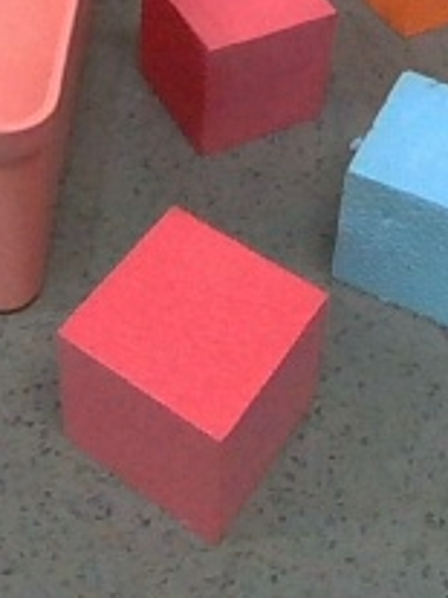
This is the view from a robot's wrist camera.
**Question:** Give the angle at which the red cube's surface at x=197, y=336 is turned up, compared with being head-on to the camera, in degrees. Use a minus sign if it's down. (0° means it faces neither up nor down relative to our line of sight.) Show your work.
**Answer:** Normal (right, down, forward): x=0.07, y=-0.59, z=-0.81
Result: 34

